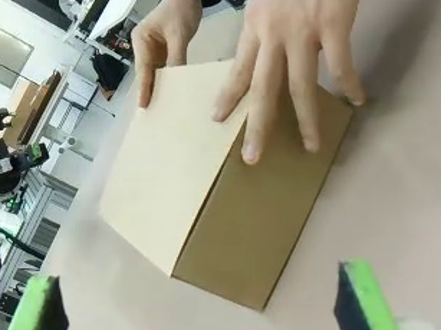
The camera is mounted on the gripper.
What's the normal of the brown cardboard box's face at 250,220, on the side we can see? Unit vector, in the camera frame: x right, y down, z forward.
(0.34, 0.09, -0.94)

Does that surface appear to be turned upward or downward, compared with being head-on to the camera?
down

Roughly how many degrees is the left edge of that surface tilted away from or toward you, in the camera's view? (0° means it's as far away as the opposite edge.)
toward by 23°

